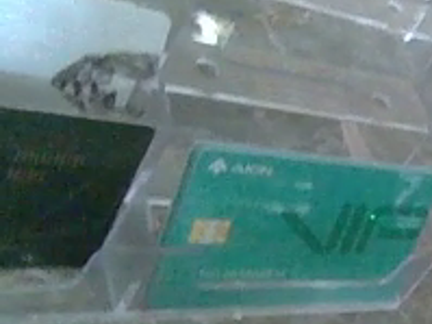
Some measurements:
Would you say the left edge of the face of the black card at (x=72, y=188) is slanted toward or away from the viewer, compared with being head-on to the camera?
toward
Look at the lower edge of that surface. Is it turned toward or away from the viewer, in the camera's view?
away
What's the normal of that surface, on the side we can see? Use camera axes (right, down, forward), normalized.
x=0.28, y=0.63, z=-0.72
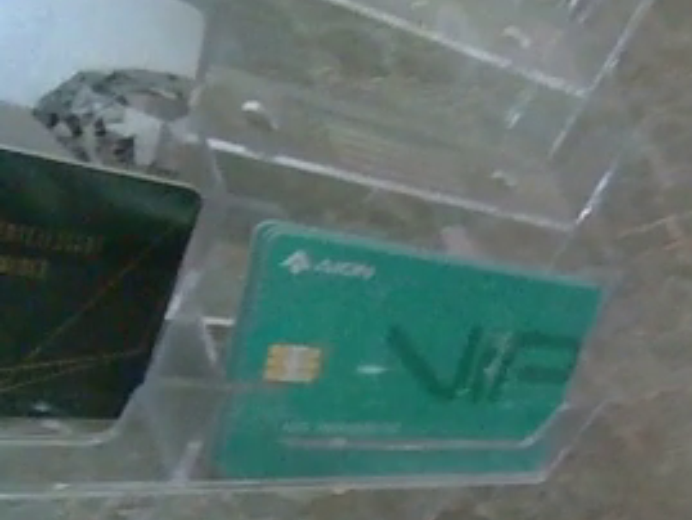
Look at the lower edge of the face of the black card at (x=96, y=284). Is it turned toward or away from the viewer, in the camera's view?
away
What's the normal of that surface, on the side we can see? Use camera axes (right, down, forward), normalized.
x=0.38, y=0.54, z=-0.75
